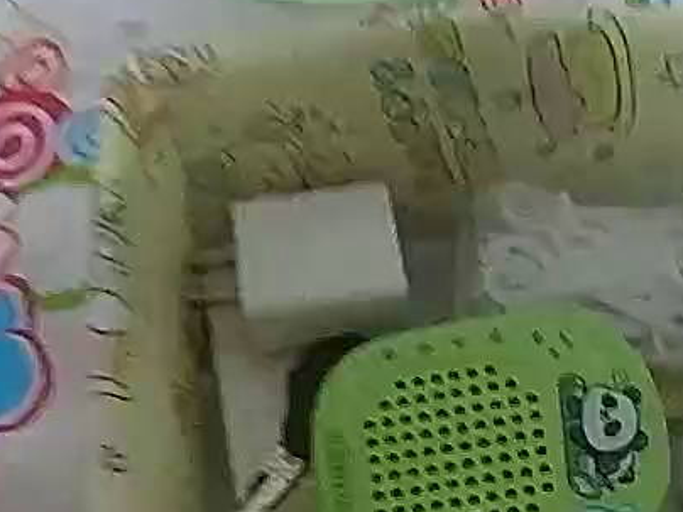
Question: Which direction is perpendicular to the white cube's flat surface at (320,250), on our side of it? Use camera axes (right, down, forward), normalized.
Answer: (-0.04, -0.49, -0.87)

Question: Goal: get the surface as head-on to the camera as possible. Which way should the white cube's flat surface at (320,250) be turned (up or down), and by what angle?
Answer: Turn it 30° down

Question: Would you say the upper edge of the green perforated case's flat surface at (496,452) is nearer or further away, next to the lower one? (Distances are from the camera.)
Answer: Further away

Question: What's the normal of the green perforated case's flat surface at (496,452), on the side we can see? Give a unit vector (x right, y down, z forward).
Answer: (-0.17, -0.38, -0.91)

